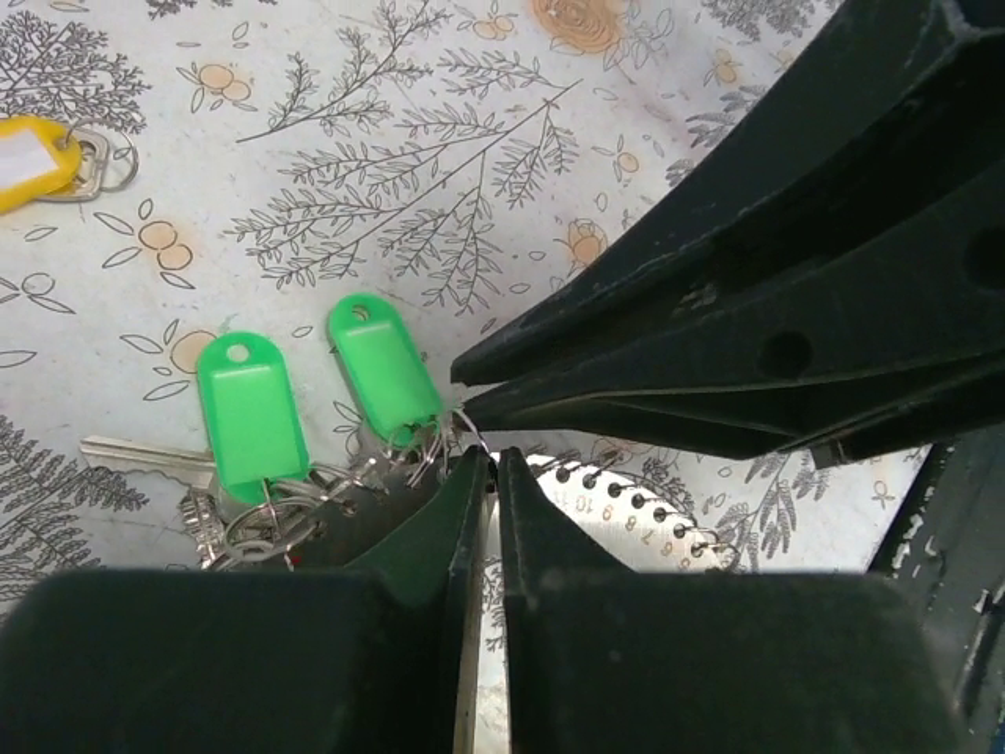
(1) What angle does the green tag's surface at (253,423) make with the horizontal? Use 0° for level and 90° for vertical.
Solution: 3°
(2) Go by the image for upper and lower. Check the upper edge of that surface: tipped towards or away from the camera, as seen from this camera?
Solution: away
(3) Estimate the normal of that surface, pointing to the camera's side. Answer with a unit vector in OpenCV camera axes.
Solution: [0.32, -0.39, -0.86]
